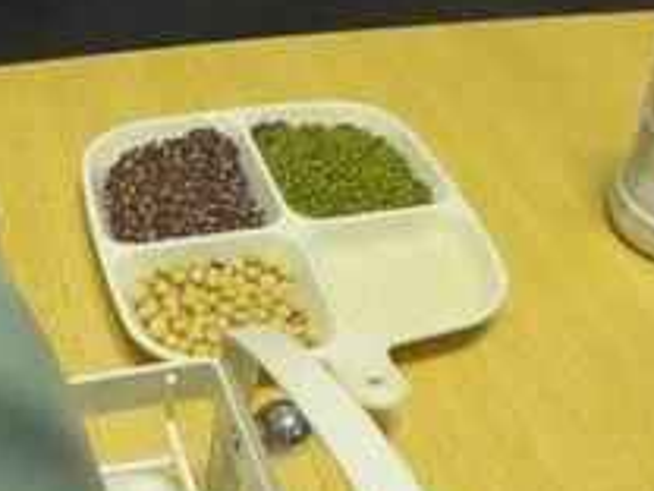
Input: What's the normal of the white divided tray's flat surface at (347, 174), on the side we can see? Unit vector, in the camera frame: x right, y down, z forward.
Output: x=0.15, y=-0.73, z=-0.67
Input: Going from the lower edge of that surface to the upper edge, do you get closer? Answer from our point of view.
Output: no
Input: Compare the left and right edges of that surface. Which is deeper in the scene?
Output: right
